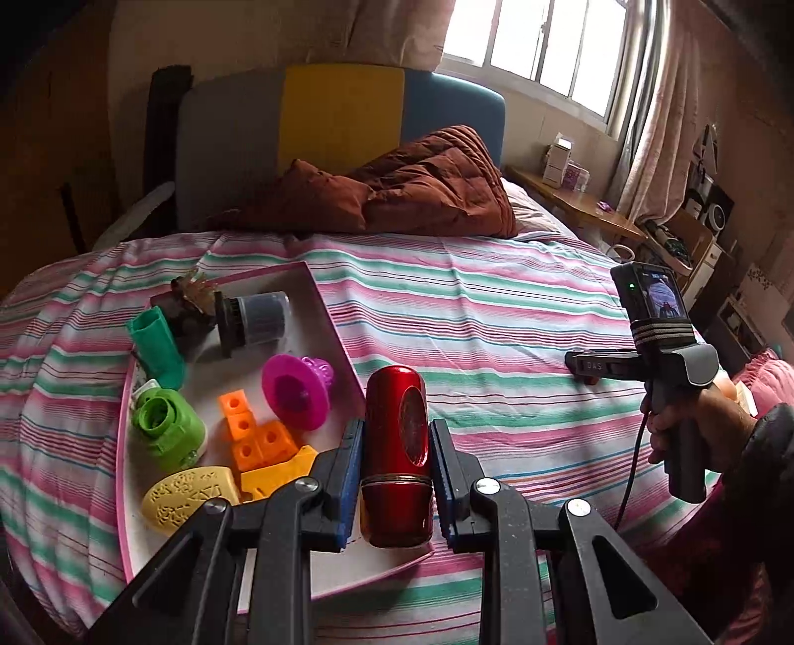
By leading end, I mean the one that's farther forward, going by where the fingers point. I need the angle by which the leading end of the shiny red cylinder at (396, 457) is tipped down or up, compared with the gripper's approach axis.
Up by 44°

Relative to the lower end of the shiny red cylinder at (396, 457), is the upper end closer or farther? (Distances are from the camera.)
Farther

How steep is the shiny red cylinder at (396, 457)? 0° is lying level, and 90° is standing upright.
14°

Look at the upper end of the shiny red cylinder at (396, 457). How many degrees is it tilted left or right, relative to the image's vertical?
Right by 1°

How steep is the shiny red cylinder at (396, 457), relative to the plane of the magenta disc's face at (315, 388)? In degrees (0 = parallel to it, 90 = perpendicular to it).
46°

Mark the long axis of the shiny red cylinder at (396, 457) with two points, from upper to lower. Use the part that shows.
(397, 365) and (394, 548)

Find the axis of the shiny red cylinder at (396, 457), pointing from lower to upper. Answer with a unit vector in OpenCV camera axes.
[0.01, -0.81, 0.58]

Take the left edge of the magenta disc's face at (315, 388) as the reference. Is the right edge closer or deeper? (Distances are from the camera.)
Closer

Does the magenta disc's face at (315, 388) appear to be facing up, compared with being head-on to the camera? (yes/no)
No

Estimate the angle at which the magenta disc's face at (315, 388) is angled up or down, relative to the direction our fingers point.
Down by 2°

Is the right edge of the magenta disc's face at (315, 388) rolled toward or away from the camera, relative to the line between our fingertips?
Toward

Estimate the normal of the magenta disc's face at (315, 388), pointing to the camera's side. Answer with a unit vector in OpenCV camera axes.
[-0.31, 0.21, -0.93]

